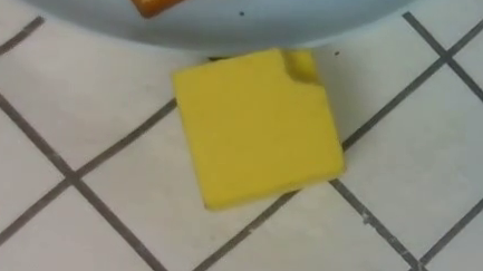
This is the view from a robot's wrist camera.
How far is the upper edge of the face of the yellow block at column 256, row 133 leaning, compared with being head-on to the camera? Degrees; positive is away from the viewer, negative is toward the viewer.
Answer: 6
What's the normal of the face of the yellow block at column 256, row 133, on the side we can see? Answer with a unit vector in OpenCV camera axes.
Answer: x=-0.04, y=-0.11, z=-0.99
